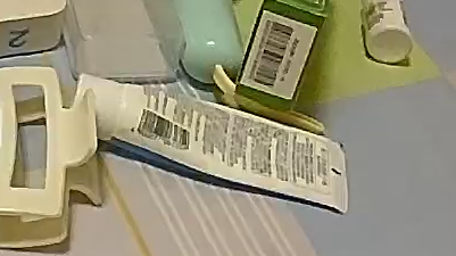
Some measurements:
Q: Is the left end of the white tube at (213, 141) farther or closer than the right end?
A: Closer.
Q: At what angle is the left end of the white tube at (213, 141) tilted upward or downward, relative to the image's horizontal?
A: Upward by 16 deg.
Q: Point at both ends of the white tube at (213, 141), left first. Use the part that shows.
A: (72, 103) and (354, 181)
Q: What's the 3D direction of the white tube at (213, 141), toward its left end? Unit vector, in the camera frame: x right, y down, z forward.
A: (-0.91, -0.26, -0.32)
